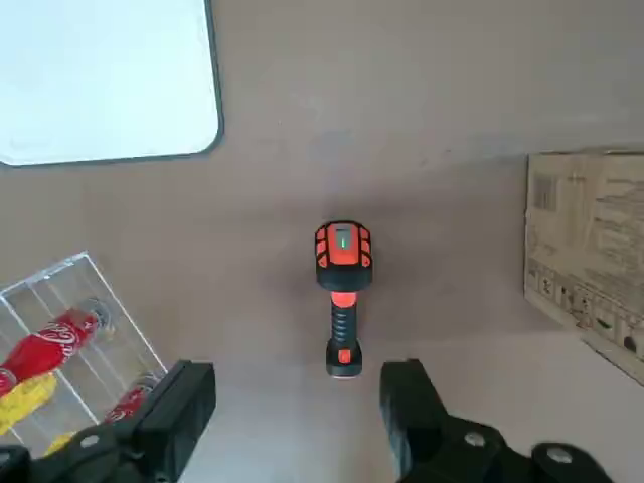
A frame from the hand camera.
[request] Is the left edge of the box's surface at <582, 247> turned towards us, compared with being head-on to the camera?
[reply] nope
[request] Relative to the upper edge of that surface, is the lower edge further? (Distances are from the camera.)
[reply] yep
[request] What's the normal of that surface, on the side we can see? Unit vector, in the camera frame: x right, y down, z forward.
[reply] [-1.00, 0.08, 0.04]
